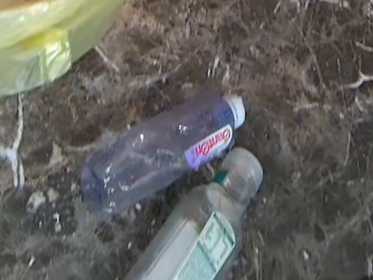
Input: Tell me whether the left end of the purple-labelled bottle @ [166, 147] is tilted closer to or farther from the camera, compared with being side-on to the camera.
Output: Closer.
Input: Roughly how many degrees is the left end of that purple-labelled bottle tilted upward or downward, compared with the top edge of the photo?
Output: Down by 31 degrees.
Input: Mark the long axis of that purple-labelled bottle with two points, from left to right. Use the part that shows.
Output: [83, 197] and [242, 101]
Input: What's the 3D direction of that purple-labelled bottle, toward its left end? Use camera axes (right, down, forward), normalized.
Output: [-0.77, 0.39, -0.51]
